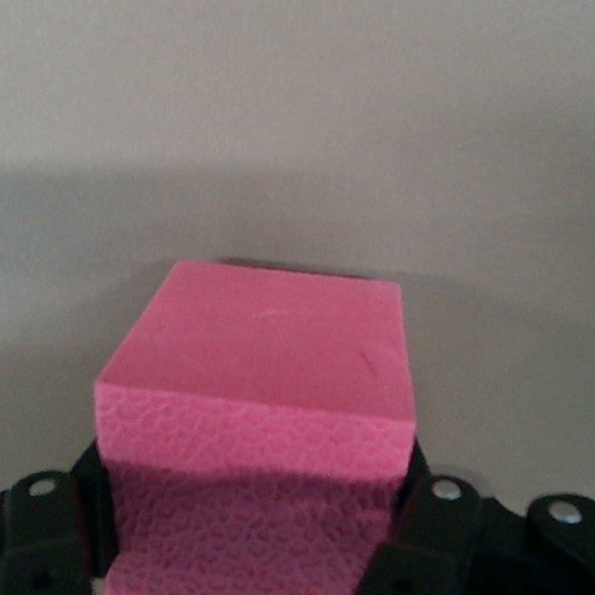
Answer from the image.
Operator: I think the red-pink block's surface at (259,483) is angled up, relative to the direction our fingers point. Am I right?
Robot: no
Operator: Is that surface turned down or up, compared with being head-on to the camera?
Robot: down
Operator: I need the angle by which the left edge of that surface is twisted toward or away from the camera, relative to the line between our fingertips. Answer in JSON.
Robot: {"direction": "away", "degrees": 3}
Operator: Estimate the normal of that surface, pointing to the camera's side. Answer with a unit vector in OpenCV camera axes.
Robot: [-0.05, 0.43, -0.90]
